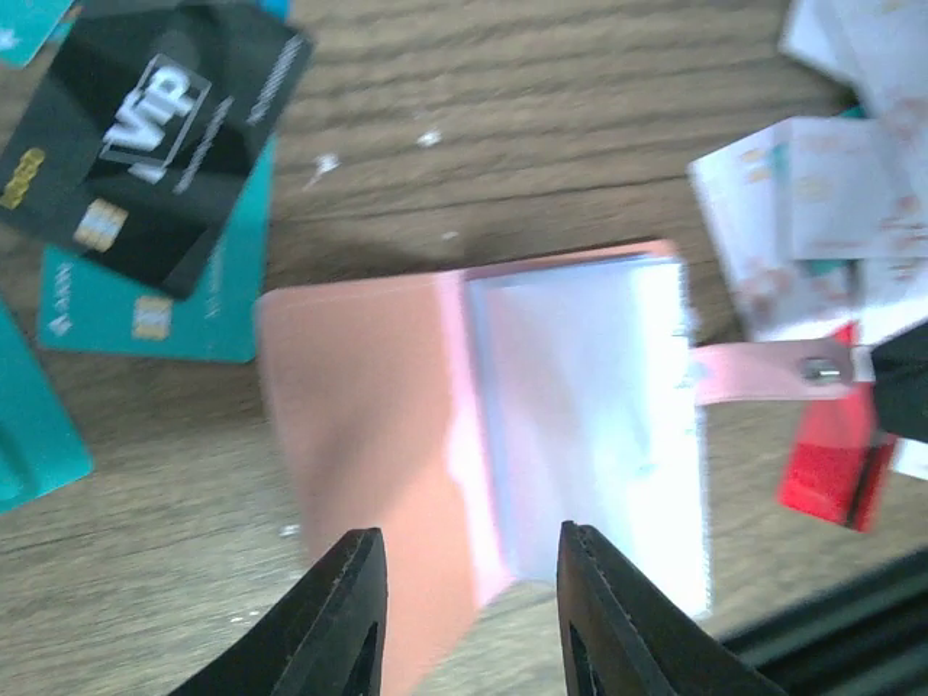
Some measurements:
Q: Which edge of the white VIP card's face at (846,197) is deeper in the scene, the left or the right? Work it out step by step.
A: Normal (right, down, forward): (0.21, 0.06, -0.98)
Result: right
